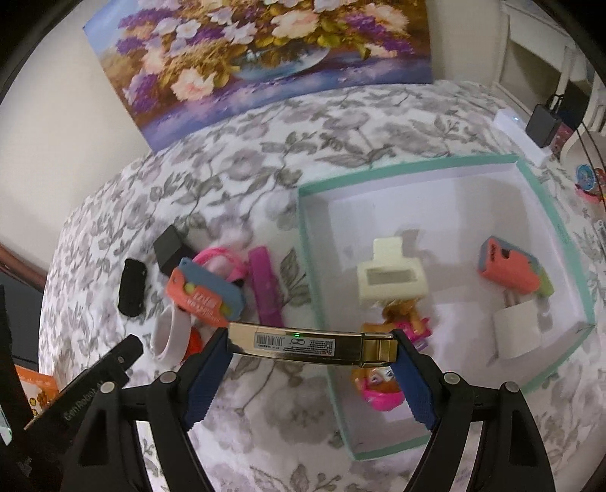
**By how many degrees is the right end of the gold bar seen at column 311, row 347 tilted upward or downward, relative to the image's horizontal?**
6° downward

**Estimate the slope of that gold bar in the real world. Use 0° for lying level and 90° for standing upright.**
5°

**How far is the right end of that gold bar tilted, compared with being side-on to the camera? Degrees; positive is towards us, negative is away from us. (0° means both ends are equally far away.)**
6

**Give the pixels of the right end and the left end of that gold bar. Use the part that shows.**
column 397, row 352 and column 226, row 335

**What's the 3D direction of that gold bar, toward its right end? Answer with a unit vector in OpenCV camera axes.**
(0.99, 0.05, -0.16)

